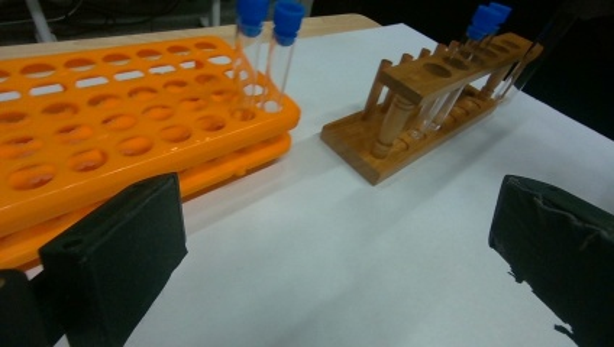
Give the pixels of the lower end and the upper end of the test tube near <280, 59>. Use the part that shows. <270, 112> and <291, 0>
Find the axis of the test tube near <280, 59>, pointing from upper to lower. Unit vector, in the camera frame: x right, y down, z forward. (-0.23, 0.62, 0.75)
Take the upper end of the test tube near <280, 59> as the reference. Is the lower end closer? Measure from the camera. no
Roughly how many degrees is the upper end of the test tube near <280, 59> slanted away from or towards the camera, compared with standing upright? towards the camera by 5°
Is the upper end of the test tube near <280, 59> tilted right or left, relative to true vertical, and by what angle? right by 2°
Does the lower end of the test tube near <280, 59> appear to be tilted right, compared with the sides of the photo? no
